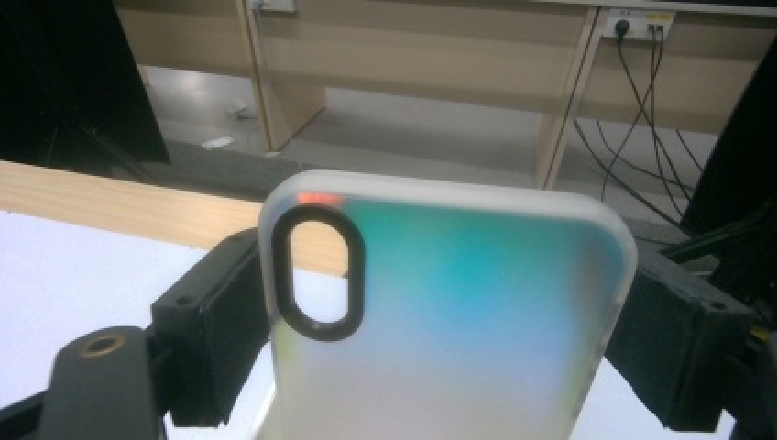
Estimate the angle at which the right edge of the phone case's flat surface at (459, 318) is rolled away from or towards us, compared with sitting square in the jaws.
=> 4 deg towards.
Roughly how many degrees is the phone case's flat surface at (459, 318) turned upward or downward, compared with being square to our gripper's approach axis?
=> 7 deg down.
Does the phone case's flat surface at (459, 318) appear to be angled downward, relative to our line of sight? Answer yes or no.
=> Yes.
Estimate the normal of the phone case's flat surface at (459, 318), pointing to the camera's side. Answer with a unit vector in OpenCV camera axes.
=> [-0.07, 0.42, -0.90]
